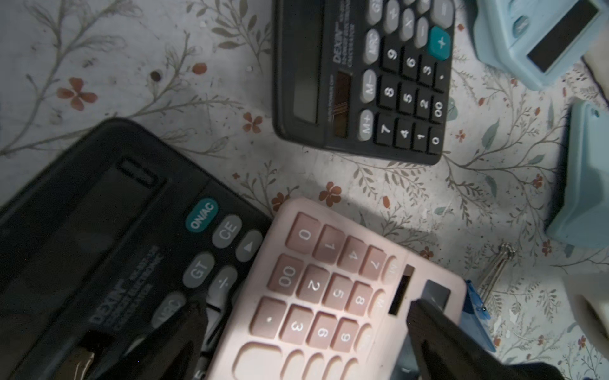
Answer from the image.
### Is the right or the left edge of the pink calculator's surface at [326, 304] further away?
the right edge

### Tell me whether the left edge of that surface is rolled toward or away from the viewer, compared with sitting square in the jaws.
toward the viewer

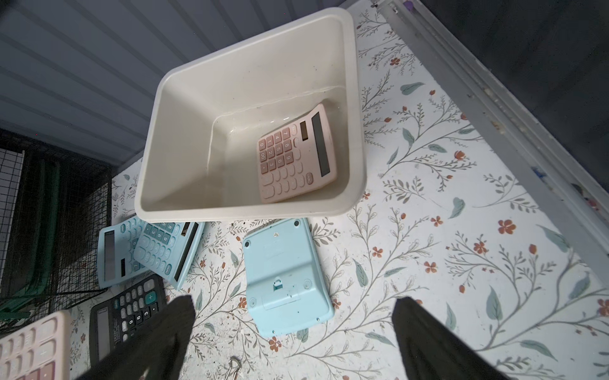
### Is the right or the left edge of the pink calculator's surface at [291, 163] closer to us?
the right edge

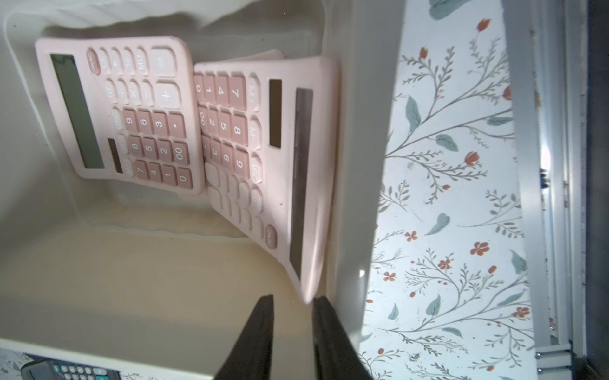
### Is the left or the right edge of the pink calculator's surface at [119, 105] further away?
the left edge

